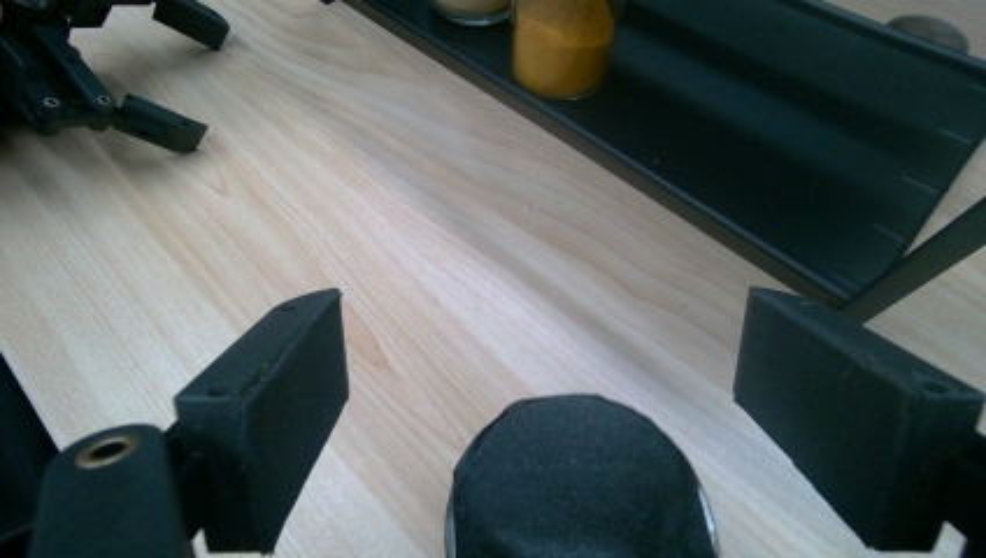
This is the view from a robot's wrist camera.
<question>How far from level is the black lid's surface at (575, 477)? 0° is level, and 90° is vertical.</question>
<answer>4 deg.</answer>
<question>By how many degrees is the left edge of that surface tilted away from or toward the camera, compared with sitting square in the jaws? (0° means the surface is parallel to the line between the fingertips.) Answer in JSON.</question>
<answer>{"direction": "away", "degrees": 5}</answer>
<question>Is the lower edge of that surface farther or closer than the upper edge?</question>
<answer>Closer.</answer>
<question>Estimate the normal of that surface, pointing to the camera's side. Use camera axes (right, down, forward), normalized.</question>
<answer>[-0.08, -0.53, -0.84]</answer>
